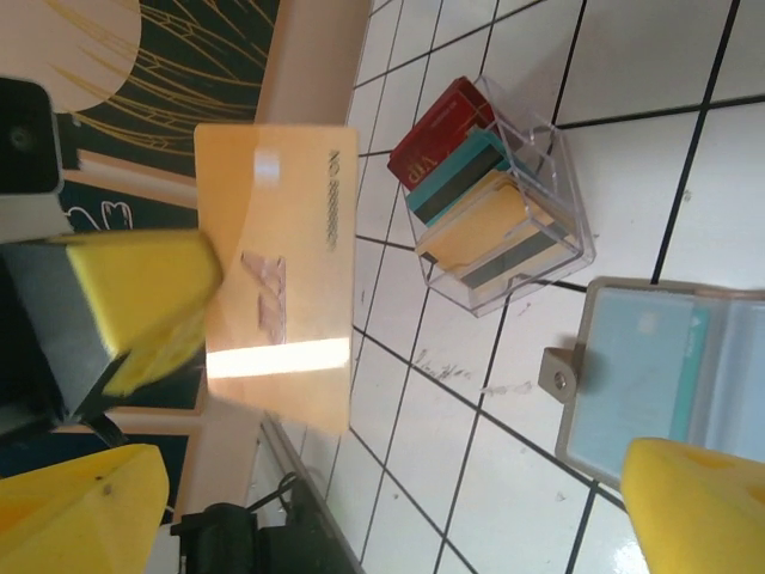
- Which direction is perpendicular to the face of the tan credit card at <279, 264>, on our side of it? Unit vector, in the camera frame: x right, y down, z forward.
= (-0.42, 0.18, -0.89)
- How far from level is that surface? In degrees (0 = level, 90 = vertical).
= 41°
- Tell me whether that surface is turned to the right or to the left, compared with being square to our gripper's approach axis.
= to the left
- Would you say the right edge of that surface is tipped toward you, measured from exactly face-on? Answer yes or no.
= yes
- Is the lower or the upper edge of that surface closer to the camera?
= the upper edge
